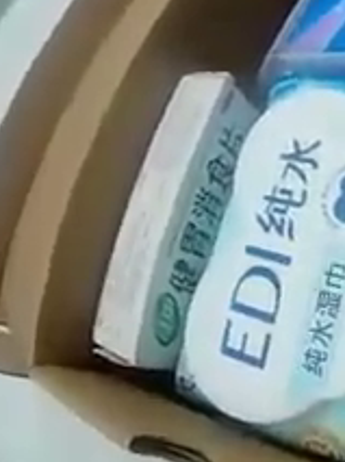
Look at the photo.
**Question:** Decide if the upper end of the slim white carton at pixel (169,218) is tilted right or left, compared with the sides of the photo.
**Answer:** right

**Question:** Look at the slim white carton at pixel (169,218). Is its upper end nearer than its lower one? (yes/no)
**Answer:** no

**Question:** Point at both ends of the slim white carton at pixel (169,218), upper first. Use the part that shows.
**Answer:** (228,74) and (132,369)

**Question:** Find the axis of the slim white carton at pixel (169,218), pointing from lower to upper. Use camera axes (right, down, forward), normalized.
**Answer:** [0.33, -0.93, 0.13]

